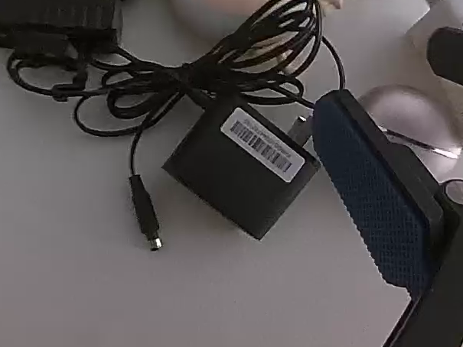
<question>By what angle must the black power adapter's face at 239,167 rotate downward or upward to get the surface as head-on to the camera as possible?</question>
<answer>turn it 7 degrees up</answer>
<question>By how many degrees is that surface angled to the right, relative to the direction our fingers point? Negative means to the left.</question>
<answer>-5</answer>
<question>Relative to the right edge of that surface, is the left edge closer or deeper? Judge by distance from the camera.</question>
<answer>closer</answer>
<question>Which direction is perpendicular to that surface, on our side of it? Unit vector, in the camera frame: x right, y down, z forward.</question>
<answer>[0.18, 0.14, -0.97]</answer>
